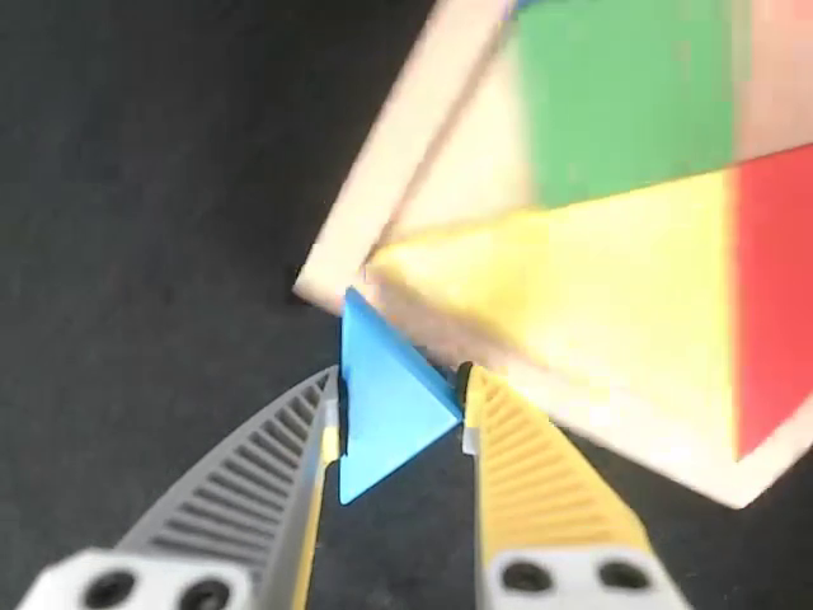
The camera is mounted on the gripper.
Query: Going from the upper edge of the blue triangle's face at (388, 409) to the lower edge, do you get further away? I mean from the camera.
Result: yep
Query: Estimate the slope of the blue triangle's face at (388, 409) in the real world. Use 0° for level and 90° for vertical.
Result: 15 degrees
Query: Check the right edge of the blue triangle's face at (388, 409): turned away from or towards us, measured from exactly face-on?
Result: towards
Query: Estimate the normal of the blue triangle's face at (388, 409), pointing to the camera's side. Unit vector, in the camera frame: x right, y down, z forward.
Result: [-0.26, 0.31, -0.91]
